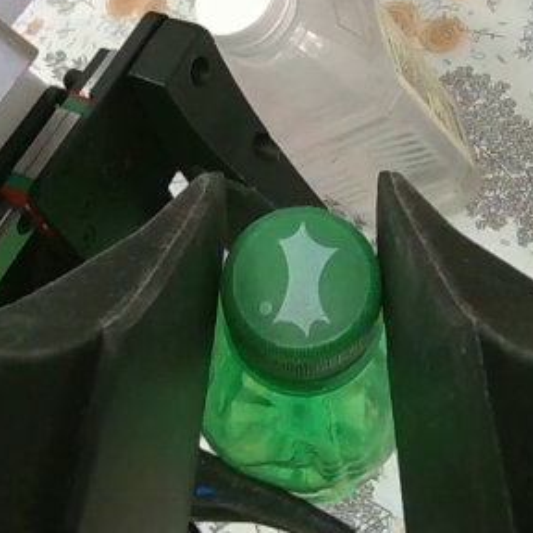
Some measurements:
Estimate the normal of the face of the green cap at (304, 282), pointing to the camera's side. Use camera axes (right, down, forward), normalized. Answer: x=-0.06, y=-0.26, z=-0.96
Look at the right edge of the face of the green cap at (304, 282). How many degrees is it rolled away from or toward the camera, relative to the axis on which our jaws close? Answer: 0 degrees
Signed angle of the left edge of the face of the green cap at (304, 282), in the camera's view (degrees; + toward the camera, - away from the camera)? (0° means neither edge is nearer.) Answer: -1
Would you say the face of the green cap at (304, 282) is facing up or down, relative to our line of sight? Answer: Up
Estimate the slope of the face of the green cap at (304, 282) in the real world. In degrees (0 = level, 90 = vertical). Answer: 26 degrees
